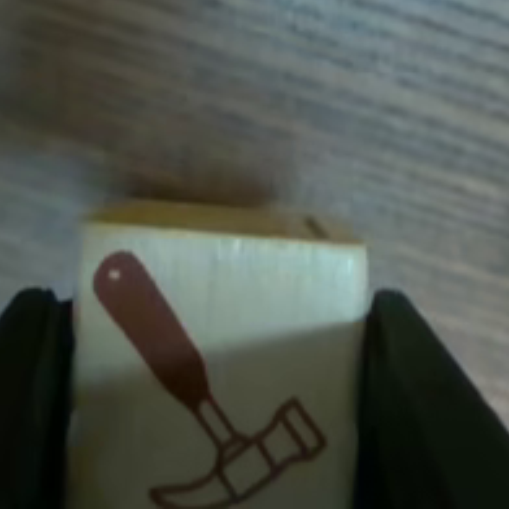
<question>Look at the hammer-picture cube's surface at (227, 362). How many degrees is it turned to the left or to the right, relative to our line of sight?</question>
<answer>right by 4 degrees</answer>
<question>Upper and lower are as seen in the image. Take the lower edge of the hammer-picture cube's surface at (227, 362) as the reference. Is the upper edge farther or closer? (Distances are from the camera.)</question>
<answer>closer</answer>
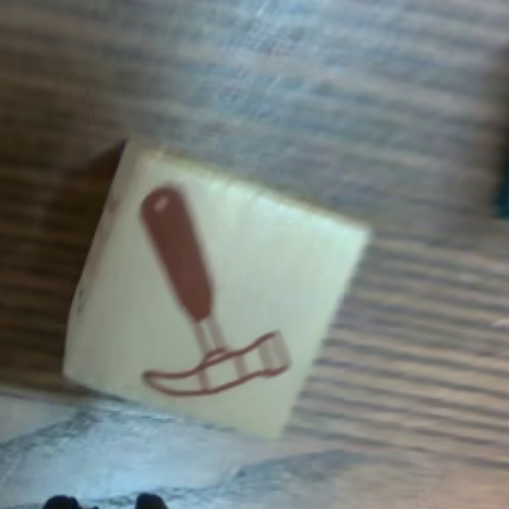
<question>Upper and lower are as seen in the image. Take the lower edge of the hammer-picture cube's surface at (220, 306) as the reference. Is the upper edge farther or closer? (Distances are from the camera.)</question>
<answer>closer</answer>
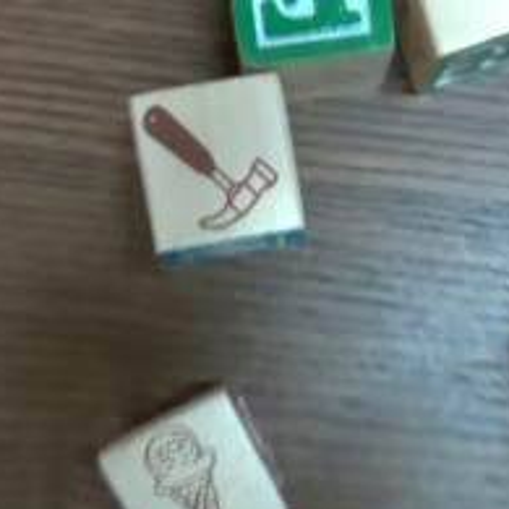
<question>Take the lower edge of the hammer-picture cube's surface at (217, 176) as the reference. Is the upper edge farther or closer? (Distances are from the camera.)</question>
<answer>farther</answer>
